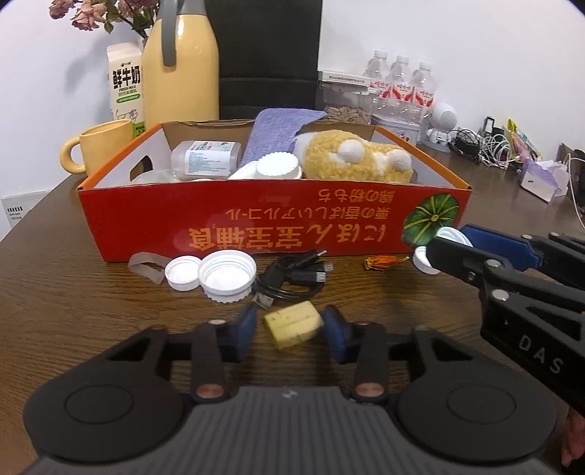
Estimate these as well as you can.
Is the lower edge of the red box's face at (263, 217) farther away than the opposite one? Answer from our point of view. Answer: Yep
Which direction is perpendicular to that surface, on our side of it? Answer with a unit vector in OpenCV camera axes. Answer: x=0.13, y=0.62, z=-0.77
